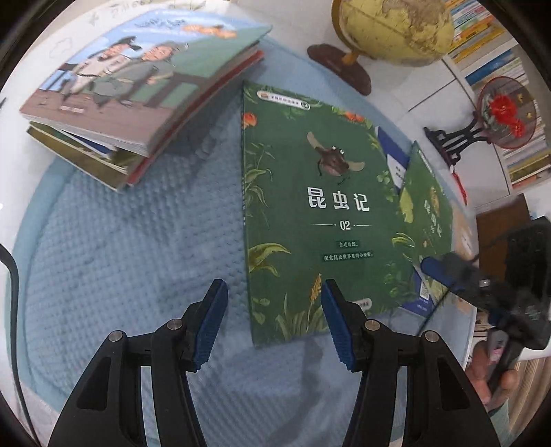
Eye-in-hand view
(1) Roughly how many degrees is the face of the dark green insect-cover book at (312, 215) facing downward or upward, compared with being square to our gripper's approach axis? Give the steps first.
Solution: Normal (right, down, forward): x=0.38, y=-0.26, z=-0.89
Fingers: x=-0.02, y=-0.24, z=0.97
Result: Up by 30°.
